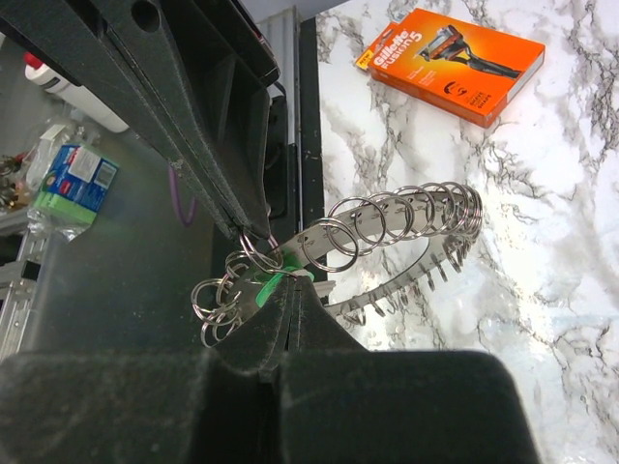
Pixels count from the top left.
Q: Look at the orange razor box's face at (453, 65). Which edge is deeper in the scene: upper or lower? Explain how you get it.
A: Normal (right, down, forward): x=-0.43, y=-0.36, z=-0.83
Result: upper
